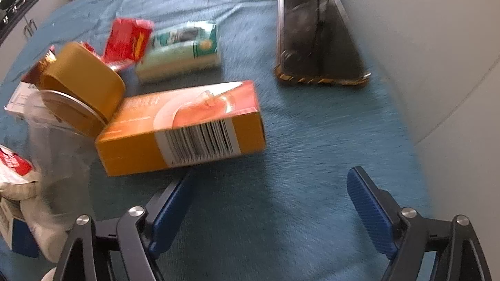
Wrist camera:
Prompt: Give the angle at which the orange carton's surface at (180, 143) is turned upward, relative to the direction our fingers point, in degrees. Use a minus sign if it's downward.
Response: 2

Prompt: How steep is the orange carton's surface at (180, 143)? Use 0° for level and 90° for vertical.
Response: 48 deg

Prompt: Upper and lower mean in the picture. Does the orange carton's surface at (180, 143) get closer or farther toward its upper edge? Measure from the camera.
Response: Closer

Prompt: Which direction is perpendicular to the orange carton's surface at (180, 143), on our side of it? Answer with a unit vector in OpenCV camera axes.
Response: (0.13, 0.36, -0.93)

